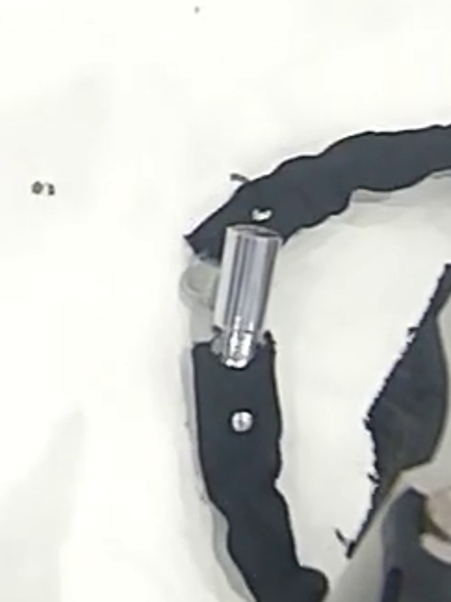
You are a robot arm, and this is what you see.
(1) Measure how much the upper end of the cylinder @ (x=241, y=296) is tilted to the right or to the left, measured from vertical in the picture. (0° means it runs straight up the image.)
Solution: 9° to the right
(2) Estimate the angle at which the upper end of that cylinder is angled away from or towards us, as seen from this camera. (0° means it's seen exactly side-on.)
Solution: 7° towards us
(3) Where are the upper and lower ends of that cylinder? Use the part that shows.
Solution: (x=253, y=225) and (x=230, y=367)
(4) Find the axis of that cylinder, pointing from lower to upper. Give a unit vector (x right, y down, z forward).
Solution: (0.16, -0.98, -0.13)
